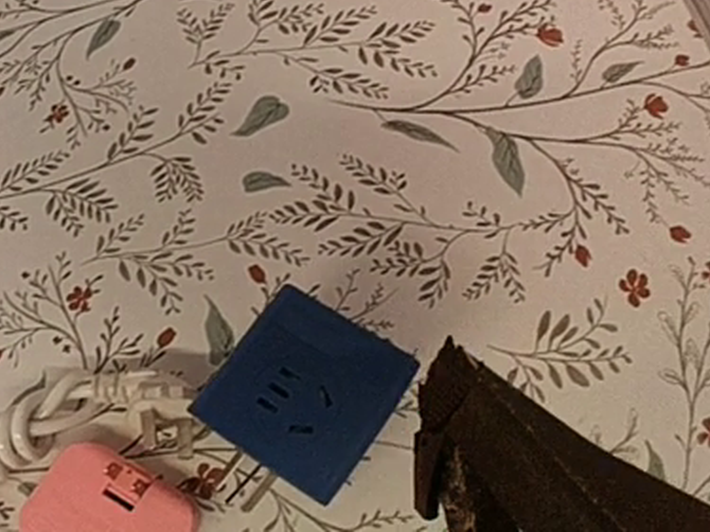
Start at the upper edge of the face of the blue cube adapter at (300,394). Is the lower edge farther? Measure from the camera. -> No
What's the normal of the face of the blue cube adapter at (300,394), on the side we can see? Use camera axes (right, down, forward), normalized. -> (0.03, -0.35, -0.94)
